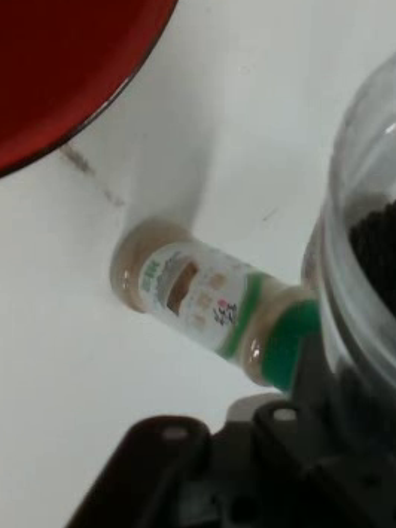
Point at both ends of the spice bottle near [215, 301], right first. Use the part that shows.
[308, 356] and [119, 245]

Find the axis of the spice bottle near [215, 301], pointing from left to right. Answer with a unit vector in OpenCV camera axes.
x=0.67, y=0.39, z=-0.64

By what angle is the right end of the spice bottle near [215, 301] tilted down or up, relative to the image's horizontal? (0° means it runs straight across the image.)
31 degrees down.

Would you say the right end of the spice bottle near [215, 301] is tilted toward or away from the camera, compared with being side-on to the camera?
Toward the camera.

